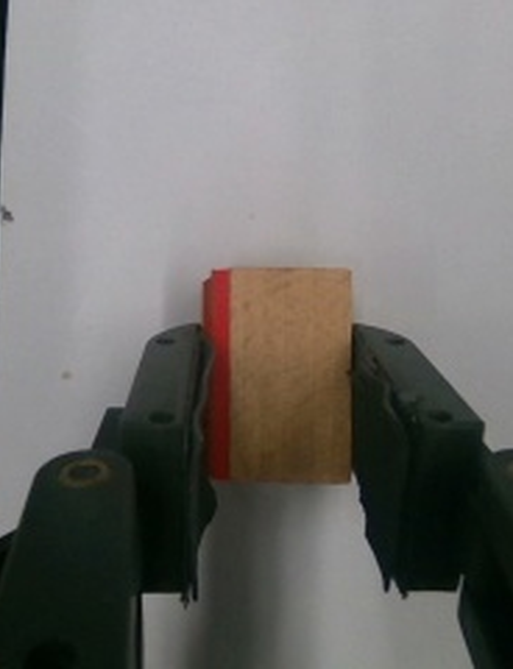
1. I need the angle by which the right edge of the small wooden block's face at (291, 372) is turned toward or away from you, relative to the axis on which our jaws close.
2° away.
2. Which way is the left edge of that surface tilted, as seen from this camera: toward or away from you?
Toward.
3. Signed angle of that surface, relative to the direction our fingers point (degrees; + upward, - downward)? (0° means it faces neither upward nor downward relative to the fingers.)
17
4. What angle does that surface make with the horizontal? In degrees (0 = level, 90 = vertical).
4°.
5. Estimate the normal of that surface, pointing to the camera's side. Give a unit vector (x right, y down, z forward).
x=0.09, y=0.03, z=-1.00
